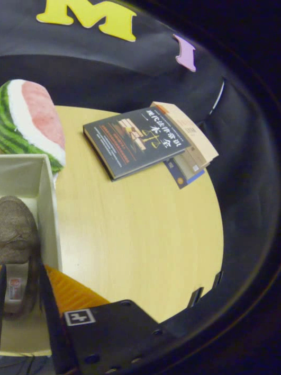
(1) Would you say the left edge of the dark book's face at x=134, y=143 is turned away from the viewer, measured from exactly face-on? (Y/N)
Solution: N
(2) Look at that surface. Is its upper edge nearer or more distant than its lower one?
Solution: more distant
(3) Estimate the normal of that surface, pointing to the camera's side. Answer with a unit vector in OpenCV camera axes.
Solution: x=0.31, y=-0.29, z=-0.90
